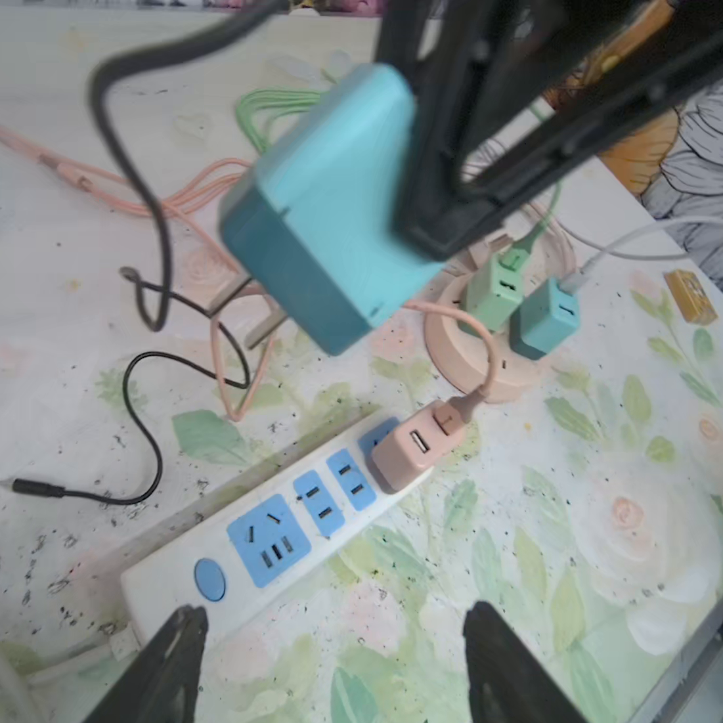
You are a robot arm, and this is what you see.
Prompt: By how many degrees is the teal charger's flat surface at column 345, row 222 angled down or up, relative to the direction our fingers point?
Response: Down by 4°

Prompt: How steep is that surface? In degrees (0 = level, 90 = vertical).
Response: 59°

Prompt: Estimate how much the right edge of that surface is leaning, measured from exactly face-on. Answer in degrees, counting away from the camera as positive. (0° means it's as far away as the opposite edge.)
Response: 10

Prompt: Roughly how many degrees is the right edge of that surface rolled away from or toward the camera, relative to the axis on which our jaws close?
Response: Away by 8°

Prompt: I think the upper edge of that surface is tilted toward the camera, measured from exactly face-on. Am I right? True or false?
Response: True

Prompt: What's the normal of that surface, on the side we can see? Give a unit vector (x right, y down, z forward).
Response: (0.20, 0.46, -0.86)

